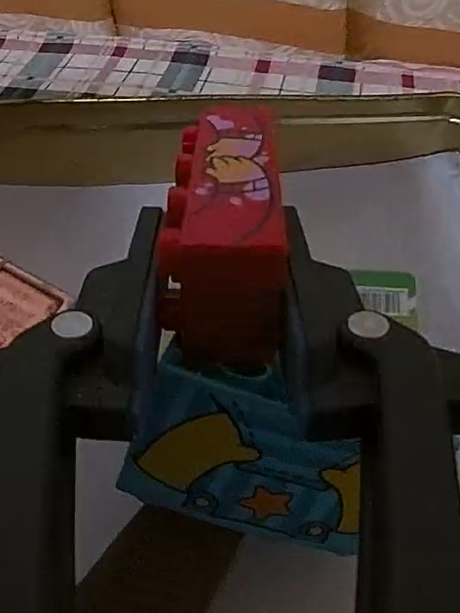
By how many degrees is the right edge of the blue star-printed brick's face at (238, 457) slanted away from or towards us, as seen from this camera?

Towards us by 6 deg

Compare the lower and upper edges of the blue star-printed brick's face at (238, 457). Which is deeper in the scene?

The lower edge

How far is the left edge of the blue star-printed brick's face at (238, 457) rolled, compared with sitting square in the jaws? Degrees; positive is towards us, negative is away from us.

-8

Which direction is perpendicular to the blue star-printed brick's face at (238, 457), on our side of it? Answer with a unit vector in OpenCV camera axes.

x=-0.11, y=0.14, z=-0.98

